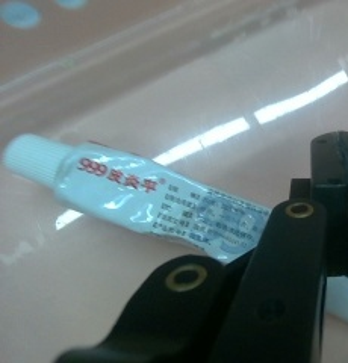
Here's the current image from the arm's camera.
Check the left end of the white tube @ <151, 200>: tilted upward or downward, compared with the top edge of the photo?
Upward.
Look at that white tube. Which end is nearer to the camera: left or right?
The right end.
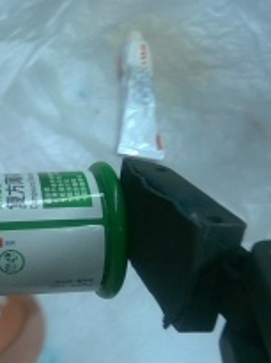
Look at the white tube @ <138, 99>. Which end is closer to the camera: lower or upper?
The lower end.
